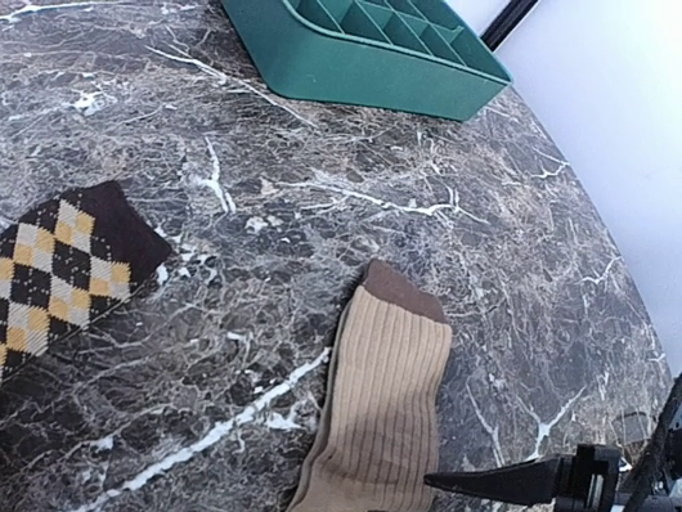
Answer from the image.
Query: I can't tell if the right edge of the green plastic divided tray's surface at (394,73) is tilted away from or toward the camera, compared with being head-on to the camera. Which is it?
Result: Away from the camera
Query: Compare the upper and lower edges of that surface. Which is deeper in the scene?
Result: The lower edge
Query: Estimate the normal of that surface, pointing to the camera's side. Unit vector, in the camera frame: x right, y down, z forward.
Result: [0.32, 0.91, -0.27]
